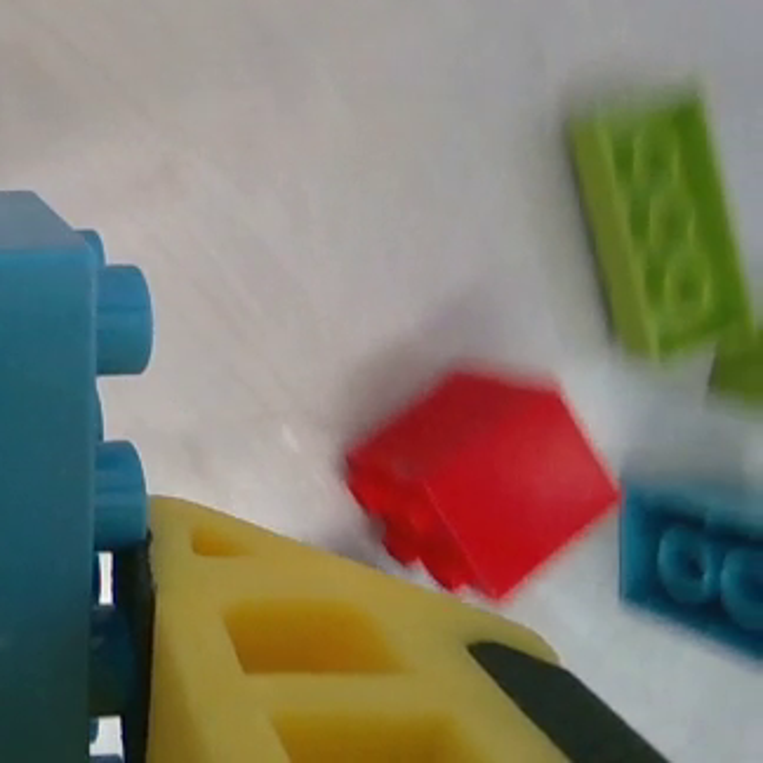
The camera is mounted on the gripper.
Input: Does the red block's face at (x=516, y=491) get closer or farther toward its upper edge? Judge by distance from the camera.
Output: closer
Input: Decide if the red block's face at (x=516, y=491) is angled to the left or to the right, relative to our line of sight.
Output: to the right
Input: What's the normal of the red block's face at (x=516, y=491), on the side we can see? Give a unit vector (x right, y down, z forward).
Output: (0.52, 0.10, -0.84)
